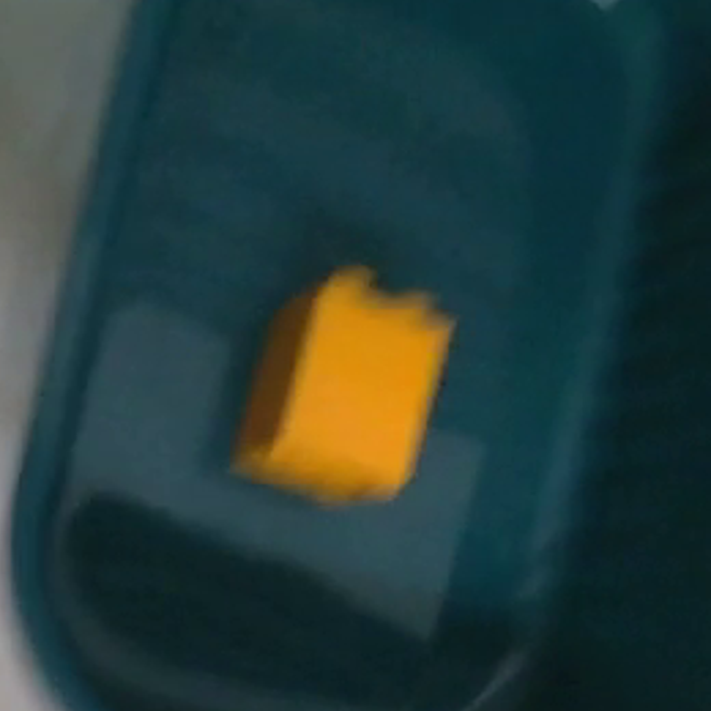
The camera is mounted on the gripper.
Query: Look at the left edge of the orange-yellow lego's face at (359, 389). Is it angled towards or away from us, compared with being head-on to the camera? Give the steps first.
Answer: Normal (right, down, forward): x=0.43, y=-0.20, z=-0.88
Result: towards us
